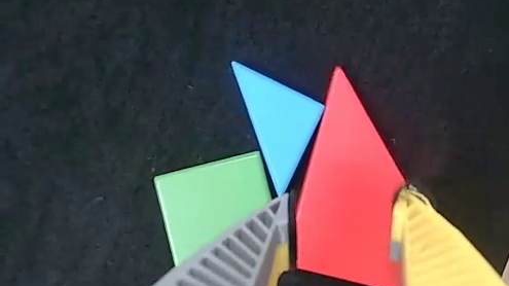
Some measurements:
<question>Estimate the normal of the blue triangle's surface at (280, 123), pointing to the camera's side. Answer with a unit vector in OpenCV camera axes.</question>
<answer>(-0.07, 0.01, -1.00)</answer>
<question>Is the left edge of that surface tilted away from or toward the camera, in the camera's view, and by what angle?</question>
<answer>1° away from the camera</answer>
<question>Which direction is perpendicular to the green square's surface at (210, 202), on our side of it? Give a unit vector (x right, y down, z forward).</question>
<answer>(-0.08, -0.01, -1.00)</answer>
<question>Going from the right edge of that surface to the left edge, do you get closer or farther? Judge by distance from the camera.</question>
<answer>farther</answer>
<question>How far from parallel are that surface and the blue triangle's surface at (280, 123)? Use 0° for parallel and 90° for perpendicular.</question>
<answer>2°</answer>
